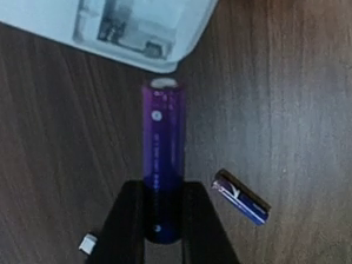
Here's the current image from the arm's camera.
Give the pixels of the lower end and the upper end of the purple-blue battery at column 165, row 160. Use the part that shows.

column 163, row 243 and column 168, row 78

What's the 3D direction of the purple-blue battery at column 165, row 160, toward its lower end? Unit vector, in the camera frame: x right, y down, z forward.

[-0.03, 0.95, 0.30]

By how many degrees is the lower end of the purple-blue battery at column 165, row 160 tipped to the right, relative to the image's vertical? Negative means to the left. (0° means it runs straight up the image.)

-2

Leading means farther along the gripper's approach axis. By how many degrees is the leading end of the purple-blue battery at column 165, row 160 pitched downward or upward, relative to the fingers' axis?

63 deg upward

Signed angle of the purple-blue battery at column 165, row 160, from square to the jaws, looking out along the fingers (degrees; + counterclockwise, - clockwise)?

-1

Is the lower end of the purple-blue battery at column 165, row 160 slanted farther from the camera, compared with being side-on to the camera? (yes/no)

yes

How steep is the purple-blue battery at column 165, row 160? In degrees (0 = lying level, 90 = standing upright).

14 deg

